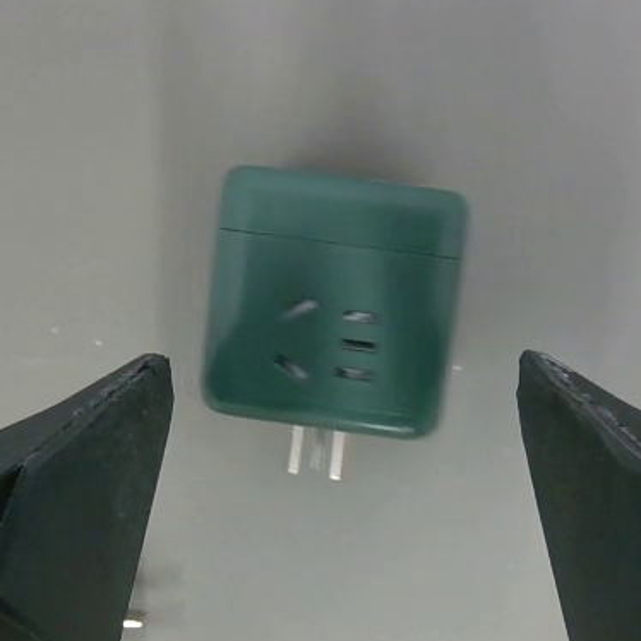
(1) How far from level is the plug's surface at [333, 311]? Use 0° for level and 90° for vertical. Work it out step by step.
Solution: Normal (right, down, forward): (-0.08, 0.14, -0.99)
Up: (-0.09, 0.14, -0.99)
Result: 1 deg
